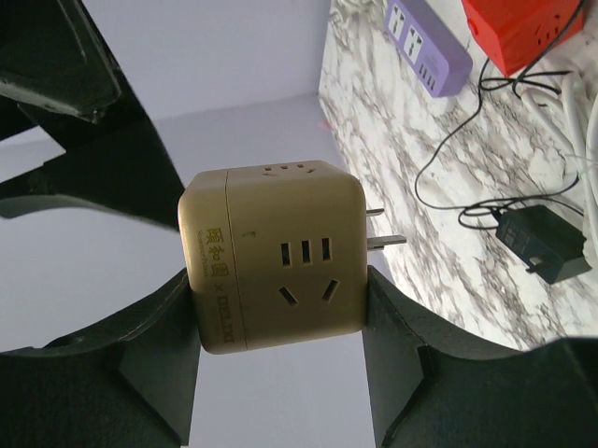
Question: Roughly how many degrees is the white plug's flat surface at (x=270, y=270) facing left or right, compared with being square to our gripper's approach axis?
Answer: right by 12 deg

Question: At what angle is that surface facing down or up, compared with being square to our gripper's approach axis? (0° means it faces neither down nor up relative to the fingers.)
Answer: up by 35 deg

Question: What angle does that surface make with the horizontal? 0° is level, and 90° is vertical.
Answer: 86 deg

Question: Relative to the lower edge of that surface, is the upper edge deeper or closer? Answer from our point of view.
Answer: closer

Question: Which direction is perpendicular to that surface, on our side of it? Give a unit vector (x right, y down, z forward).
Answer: (0.16, 0.25, -0.96)

